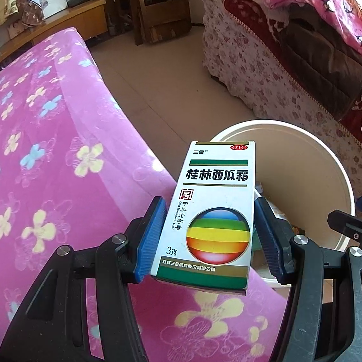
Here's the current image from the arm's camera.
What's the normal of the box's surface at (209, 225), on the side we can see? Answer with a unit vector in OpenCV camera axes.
(-0.21, -0.52, -0.83)
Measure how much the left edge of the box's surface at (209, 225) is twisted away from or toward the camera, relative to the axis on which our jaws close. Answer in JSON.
{"direction": "away", "degrees": 6}
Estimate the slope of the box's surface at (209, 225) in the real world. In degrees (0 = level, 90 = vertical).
11 deg
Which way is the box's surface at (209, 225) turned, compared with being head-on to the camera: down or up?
up
